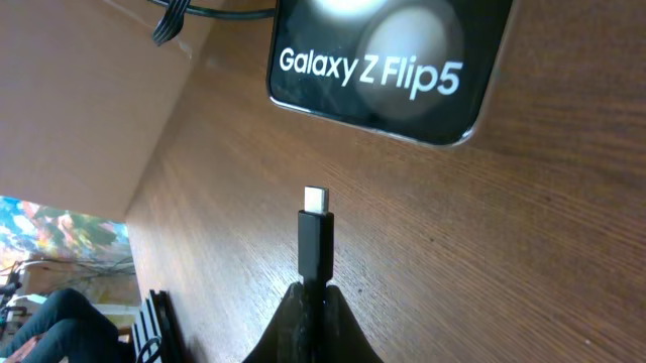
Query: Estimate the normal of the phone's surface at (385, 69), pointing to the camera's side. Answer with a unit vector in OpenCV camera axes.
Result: x=-0.63, y=0.08, z=-0.78
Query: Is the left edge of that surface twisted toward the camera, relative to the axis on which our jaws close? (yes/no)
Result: no
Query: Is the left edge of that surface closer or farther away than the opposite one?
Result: farther away
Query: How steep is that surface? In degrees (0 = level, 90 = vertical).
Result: 24°
